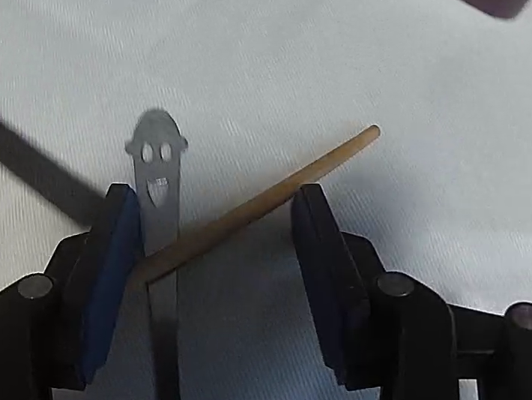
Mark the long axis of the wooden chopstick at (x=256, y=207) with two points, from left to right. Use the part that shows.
(x=129, y=279) and (x=379, y=127)
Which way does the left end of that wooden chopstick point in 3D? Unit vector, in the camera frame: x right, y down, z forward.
x=-0.82, y=0.51, z=-0.25
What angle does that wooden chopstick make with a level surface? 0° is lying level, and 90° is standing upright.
1 degree
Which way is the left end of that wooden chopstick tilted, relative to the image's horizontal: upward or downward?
down
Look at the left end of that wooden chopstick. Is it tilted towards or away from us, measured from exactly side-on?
towards
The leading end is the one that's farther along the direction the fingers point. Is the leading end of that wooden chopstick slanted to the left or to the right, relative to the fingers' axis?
right
